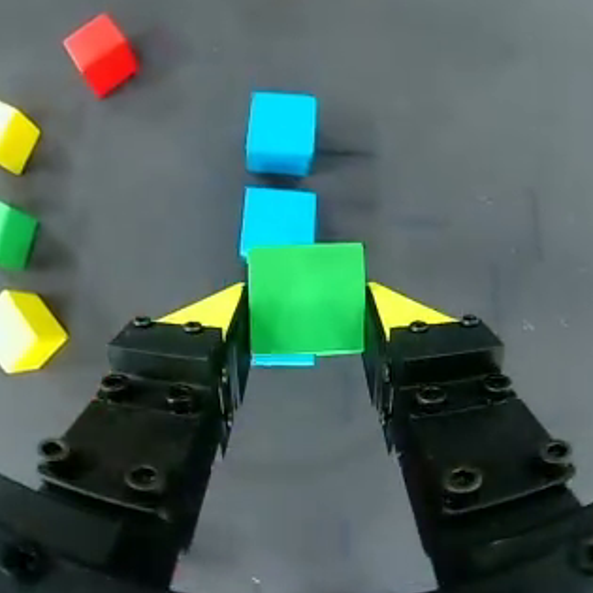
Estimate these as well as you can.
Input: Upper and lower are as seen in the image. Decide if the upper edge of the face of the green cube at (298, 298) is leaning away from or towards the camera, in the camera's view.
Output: Away
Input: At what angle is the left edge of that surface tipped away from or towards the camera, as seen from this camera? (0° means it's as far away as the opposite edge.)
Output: Away by 3°
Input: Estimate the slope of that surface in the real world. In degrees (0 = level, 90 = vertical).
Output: 11°
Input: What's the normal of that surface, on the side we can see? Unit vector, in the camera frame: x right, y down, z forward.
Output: [-0.05, -0.19, -0.98]
